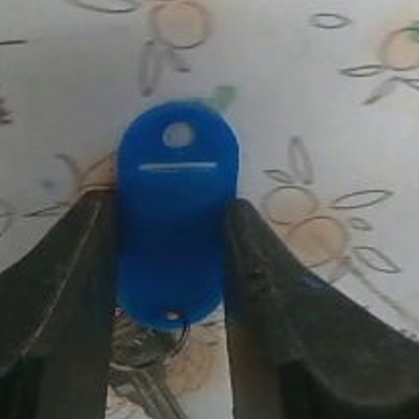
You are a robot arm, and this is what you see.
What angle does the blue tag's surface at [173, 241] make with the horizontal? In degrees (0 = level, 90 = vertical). 4 deg
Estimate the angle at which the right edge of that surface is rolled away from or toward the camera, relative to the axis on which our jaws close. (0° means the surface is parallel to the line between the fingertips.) away from the camera by 2 deg
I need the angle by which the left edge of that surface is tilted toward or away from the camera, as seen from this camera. toward the camera by 2 deg
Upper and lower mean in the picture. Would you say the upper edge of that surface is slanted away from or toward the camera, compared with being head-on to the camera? toward the camera
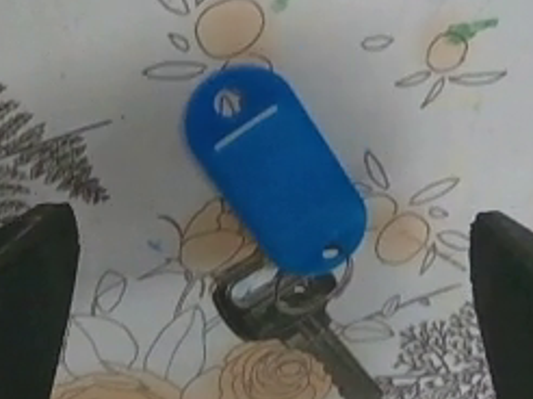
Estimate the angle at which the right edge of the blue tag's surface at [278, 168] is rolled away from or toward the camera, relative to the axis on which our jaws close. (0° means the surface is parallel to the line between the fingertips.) away from the camera by 12 deg
